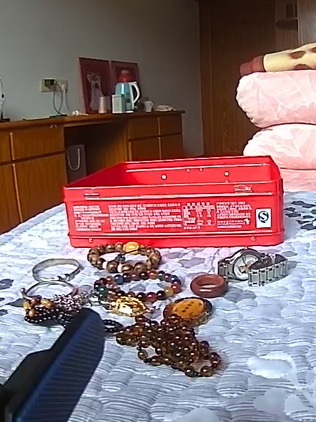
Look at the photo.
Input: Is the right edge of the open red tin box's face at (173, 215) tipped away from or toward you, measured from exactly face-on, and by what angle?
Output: toward by 11 degrees
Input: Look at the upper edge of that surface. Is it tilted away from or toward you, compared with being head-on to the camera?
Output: toward
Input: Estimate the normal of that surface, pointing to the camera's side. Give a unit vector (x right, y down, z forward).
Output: (-0.23, 0.24, -0.94)
